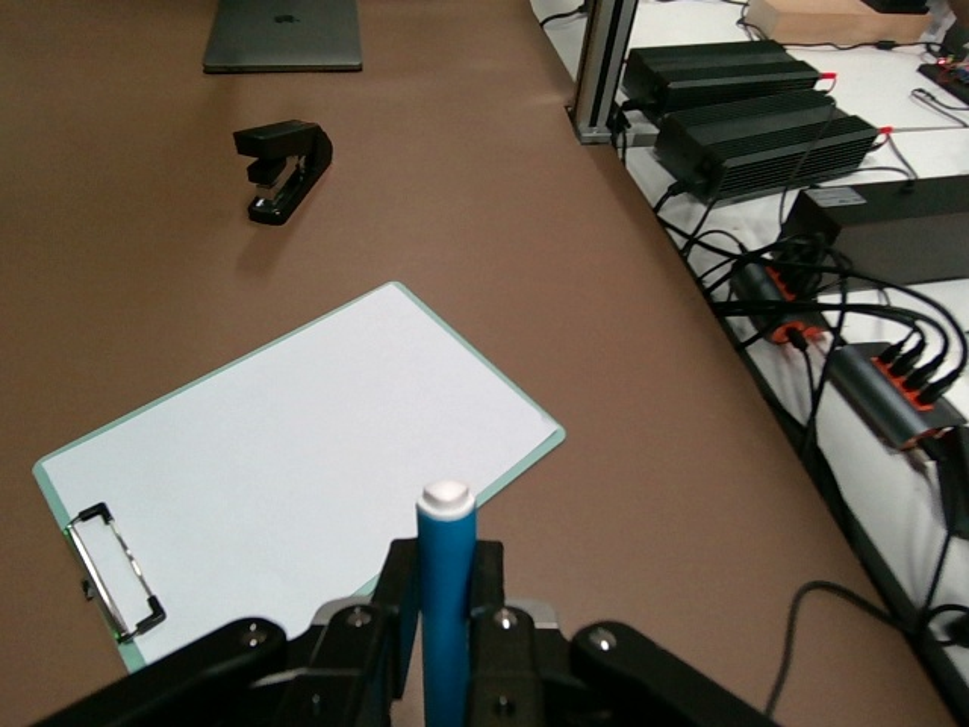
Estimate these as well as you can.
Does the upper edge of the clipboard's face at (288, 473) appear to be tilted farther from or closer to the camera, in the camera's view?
Farther
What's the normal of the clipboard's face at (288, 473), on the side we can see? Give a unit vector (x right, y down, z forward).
x=0.07, y=-0.65, z=-0.76
